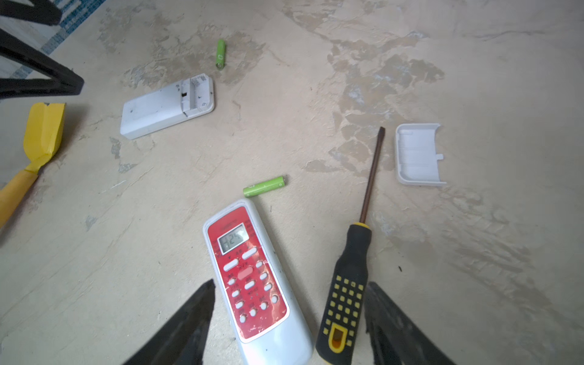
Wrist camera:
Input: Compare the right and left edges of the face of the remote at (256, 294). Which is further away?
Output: Left
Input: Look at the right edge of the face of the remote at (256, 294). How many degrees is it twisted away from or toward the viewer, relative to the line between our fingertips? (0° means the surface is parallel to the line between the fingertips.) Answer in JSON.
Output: {"direction": "toward", "degrees": 12}
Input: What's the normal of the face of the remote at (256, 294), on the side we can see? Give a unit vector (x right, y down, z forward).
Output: (-0.19, -0.30, -0.93)
